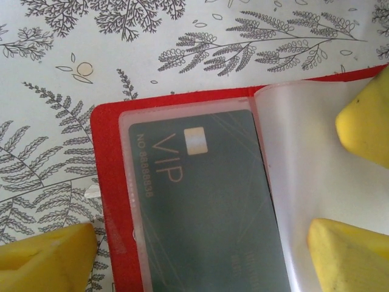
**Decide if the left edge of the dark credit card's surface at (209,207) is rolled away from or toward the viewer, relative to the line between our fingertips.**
toward the viewer

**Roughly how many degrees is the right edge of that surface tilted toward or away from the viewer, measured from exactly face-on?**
away from the viewer by 11 degrees

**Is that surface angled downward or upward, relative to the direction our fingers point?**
upward

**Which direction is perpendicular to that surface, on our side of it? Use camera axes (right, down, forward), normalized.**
x=0.13, y=-0.18, z=-0.97

